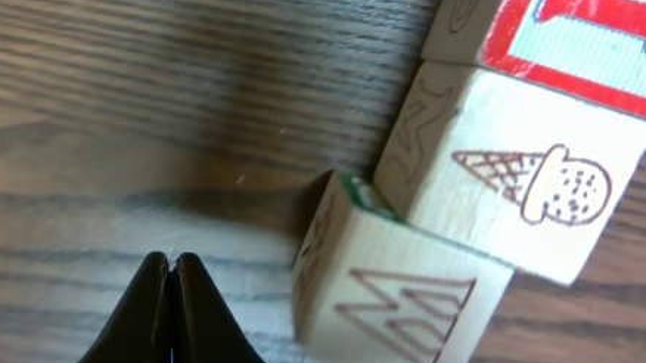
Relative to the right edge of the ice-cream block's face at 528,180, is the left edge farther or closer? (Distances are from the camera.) closer
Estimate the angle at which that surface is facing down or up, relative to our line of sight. down by 16 deg
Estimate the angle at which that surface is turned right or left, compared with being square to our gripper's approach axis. left by 11 deg
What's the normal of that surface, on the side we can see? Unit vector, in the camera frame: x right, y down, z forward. x=0.11, y=0.27, z=-0.96
